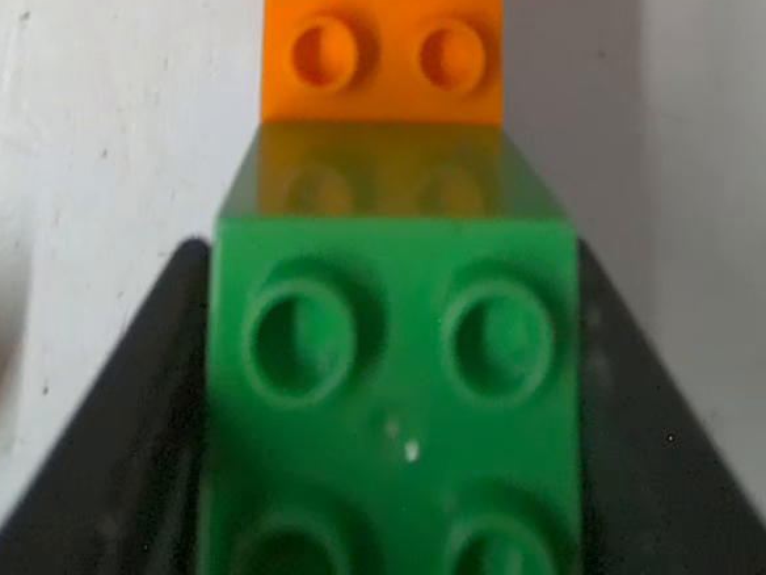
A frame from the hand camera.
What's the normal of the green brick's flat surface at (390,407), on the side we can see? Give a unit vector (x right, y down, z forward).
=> (0.01, 0.28, -0.96)
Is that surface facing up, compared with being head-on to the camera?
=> No.
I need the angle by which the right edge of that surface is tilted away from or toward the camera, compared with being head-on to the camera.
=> 1° away from the camera.
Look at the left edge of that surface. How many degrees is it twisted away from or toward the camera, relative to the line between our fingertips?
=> 0°.
